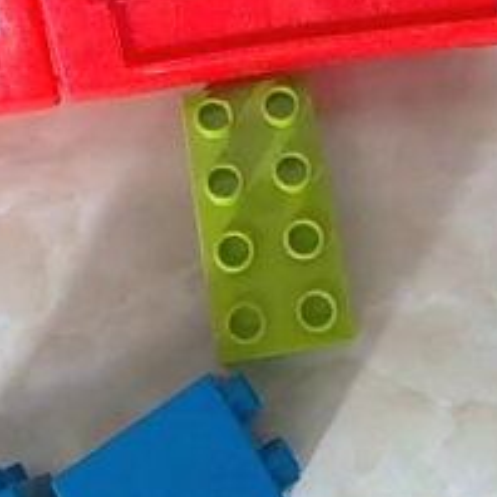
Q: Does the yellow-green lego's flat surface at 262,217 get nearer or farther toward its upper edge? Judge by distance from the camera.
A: Farther.
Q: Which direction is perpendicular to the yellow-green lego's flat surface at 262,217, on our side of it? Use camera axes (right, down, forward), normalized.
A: [-0.02, -0.13, -0.99]
